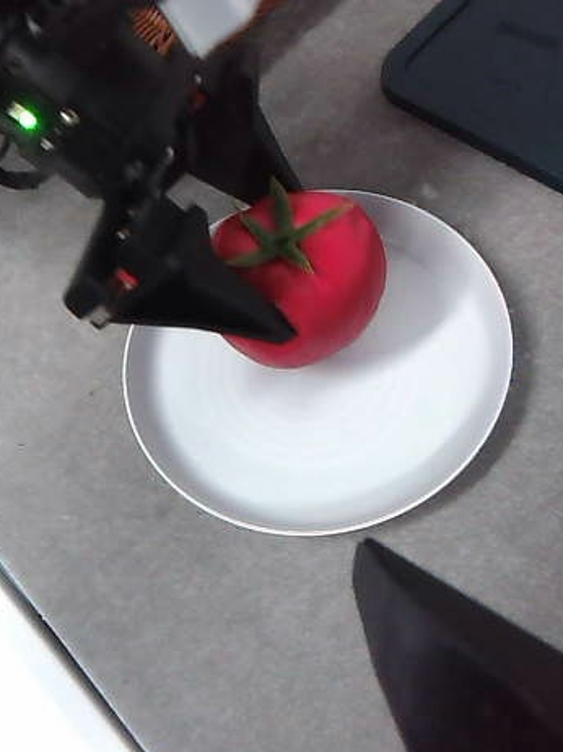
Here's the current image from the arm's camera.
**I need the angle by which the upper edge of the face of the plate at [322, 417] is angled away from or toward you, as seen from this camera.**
away from me by 20°

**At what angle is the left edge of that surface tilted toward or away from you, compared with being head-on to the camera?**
away from me by 7°

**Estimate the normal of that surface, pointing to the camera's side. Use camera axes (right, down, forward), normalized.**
(-0.16, -0.39, -0.91)

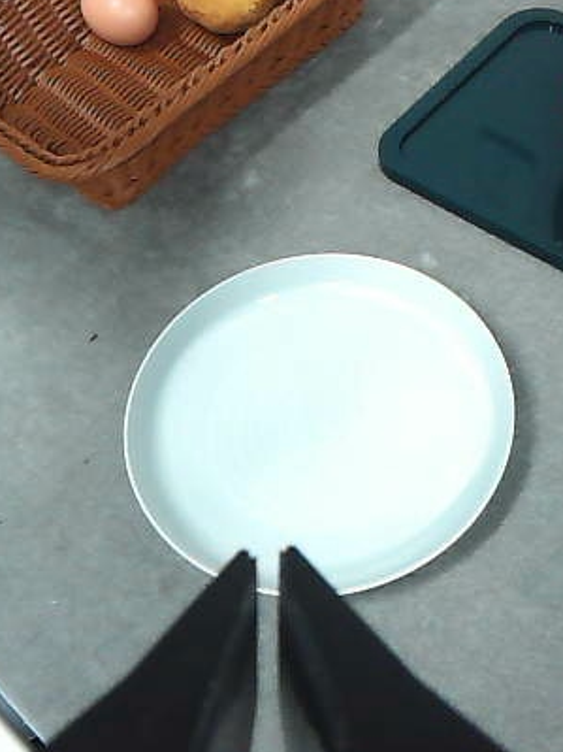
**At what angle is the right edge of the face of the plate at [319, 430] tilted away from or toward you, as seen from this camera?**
toward me by 8°

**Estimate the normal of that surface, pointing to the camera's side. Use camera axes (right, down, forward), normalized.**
(-0.16, -0.51, -0.85)

